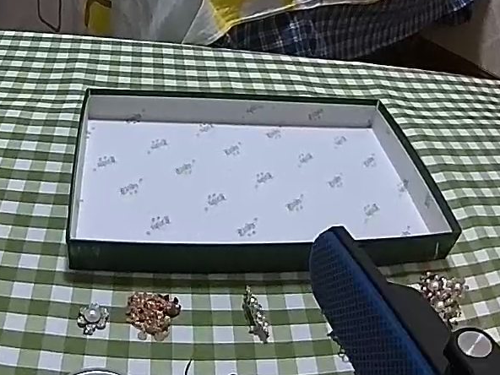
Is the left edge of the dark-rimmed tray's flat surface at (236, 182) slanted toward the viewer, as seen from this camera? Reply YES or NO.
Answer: YES
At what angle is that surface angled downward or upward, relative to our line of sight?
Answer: 49° up.
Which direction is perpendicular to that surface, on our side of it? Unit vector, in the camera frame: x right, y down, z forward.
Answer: (0.19, -0.74, -0.64)
